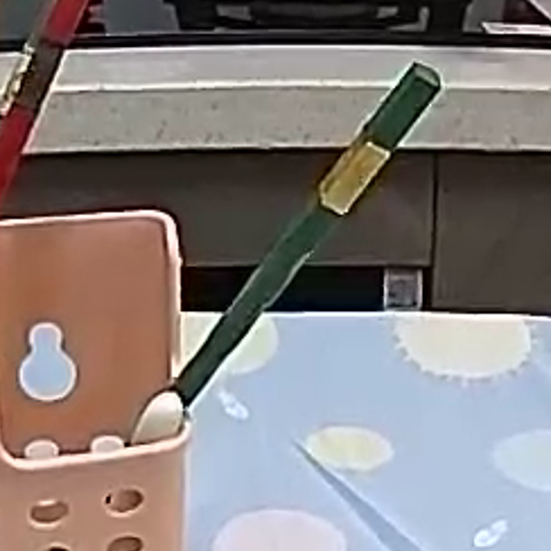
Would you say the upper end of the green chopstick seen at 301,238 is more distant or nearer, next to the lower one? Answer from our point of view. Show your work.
Ends: upper 434,68; lower 168,410
Axis, lower to upper (right, down, forward): x=0.54, y=-0.69, z=-0.48
Result: nearer

